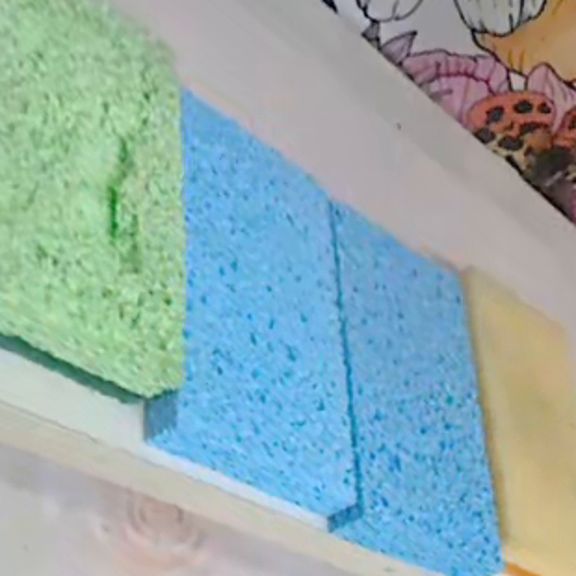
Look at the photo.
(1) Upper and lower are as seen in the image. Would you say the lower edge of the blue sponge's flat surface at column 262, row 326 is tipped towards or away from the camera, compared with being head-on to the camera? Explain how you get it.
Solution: Normal (right, down, forward): x=0.71, y=-0.42, z=-0.56
Result: Towards.
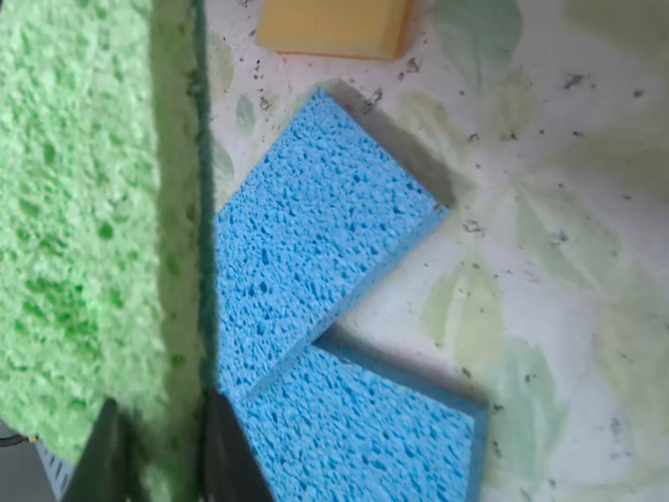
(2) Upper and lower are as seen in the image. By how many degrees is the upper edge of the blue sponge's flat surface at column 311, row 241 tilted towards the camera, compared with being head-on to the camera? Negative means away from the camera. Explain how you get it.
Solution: Normal (right, down, forward): x=-0.47, y=-0.11, z=-0.87
Result: -9
